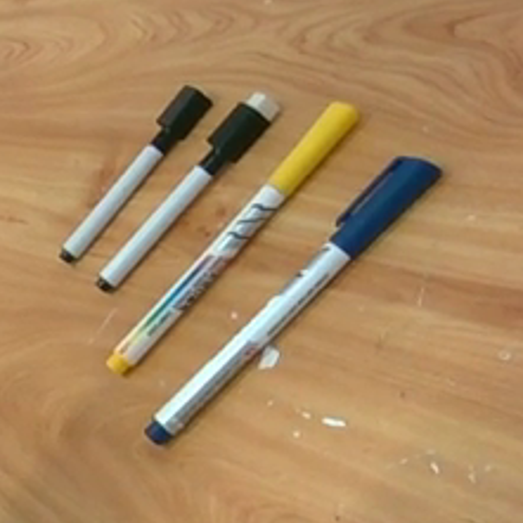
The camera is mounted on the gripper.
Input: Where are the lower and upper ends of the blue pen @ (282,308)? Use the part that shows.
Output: (152,440) and (427,159)
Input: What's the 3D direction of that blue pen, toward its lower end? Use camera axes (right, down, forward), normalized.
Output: (-0.66, 0.75, -0.04)
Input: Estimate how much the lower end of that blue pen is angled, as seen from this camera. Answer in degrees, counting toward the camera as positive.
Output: 1
